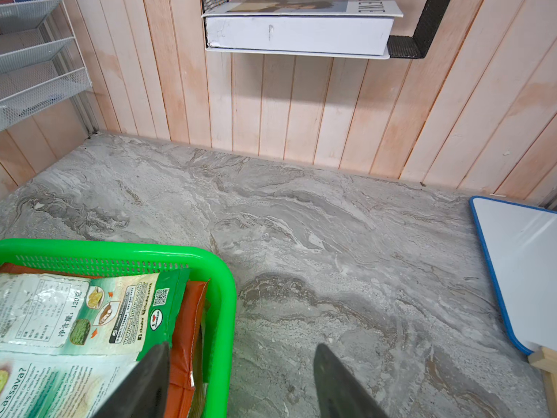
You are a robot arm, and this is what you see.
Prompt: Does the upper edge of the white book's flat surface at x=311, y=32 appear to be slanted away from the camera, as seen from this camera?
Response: No.

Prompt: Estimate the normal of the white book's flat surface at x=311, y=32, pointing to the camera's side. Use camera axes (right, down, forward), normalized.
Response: (-0.20, 0.66, -0.73)

